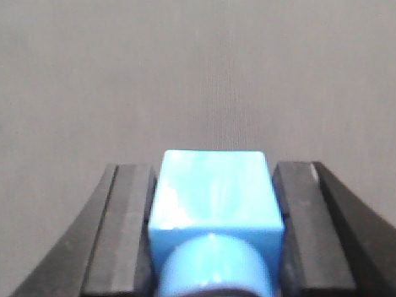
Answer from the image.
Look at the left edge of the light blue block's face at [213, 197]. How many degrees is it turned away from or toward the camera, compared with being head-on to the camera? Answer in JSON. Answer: {"direction": "none", "degrees": 0}
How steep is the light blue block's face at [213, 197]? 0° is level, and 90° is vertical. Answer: 23 degrees
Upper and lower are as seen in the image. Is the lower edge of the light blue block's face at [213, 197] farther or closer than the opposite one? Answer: closer
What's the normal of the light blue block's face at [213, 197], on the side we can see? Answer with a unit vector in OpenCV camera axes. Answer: (-0.02, -0.82, -0.58)
